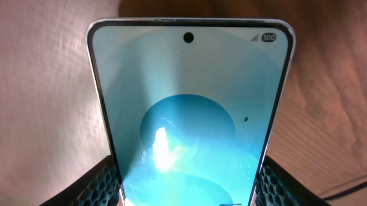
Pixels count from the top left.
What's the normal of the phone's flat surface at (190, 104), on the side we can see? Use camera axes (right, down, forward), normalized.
(-0.04, 0.44, -0.90)
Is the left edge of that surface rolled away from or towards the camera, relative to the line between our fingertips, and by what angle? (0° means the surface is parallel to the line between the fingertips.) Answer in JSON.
{"direction": "away", "degrees": 1}
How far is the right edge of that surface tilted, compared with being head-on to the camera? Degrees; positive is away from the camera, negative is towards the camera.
0
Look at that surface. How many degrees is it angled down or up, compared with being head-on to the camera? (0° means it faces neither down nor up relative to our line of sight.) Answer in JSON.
{"direction": "down", "degrees": 26}
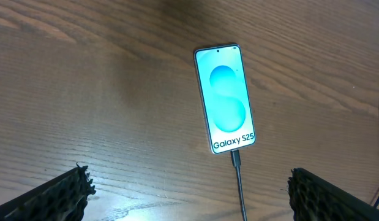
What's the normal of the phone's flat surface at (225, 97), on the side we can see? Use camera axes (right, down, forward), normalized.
(0.24, 0.02, -0.97)
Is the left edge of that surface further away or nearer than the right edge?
nearer
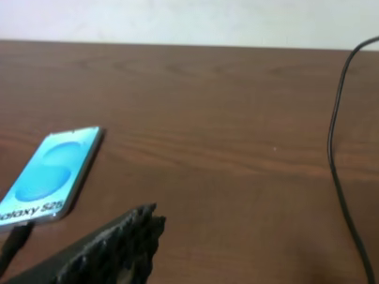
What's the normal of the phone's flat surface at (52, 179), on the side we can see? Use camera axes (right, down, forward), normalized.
(-0.25, -0.76, -0.60)
